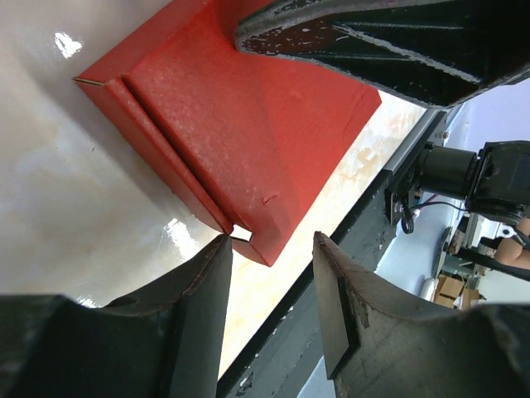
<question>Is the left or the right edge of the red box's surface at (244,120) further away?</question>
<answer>right</answer>
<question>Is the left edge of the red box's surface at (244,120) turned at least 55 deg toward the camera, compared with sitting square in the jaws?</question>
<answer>no</answer>
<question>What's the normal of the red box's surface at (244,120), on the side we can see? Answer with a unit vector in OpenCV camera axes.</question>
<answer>[0.69, 0.21, -0.69]</answer>
